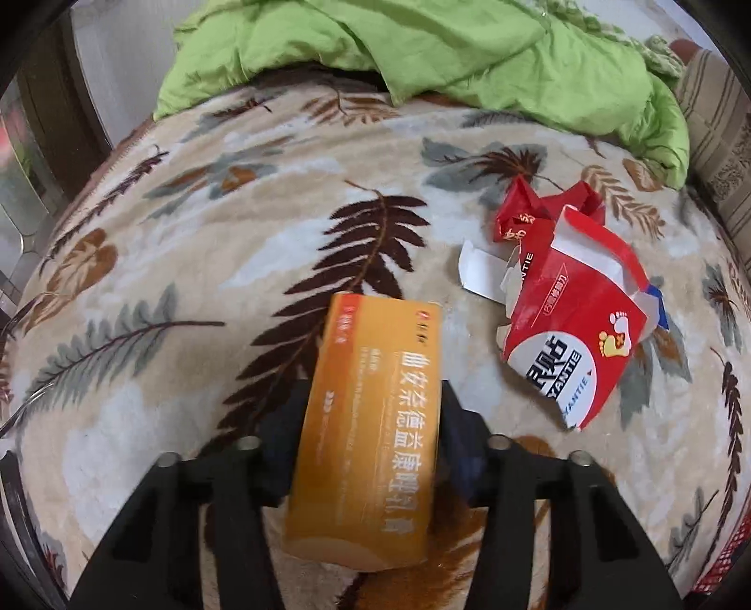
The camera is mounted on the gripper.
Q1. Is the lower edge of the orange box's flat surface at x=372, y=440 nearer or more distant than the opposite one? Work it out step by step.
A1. Normal (right, down, forward): x=0.08, y=-0.61, z=-0.79
Result: Nearer.

